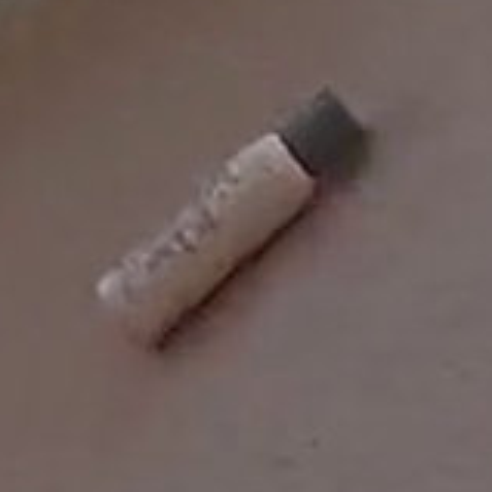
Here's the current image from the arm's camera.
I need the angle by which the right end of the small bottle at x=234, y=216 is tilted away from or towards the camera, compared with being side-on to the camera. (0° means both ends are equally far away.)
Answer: towards by 2 deg
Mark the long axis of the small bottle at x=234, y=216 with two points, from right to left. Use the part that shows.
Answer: x=352, y=112 and x=119, y=324
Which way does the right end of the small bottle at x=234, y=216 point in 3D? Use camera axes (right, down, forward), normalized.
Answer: x=0.76, y=-0.65, z=-0.05
